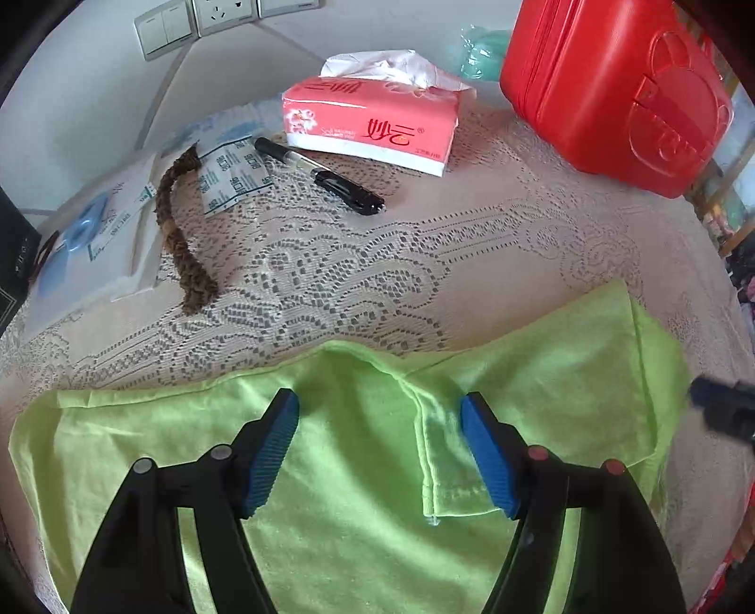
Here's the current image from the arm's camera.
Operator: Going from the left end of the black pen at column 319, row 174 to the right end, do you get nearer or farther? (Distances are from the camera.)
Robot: nearer
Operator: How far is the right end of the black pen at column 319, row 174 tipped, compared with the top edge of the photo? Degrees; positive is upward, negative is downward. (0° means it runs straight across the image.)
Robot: -30
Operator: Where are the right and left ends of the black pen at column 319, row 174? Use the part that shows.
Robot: column 381, row 212 and column 255, row 139
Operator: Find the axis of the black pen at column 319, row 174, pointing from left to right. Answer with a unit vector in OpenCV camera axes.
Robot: x=0.75, y=0.62, z=-0.25
